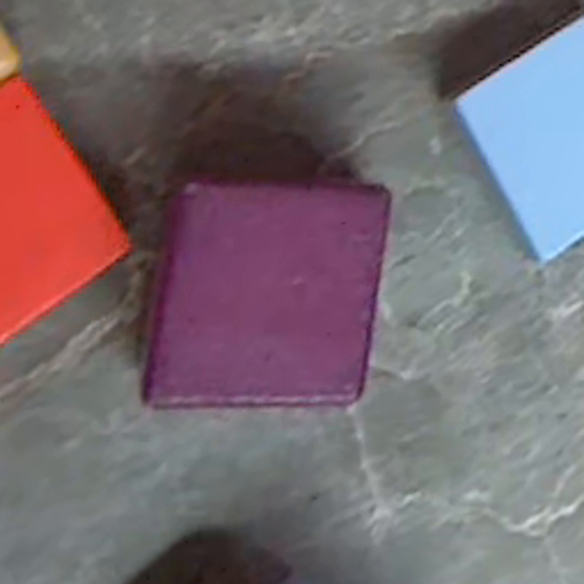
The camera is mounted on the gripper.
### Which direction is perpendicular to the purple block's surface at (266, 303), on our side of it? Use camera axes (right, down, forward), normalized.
(0.10, 0.12, -0.99)

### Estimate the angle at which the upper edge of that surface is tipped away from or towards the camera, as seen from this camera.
7 deg towards

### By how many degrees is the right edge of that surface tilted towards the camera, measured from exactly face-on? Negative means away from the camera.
-5

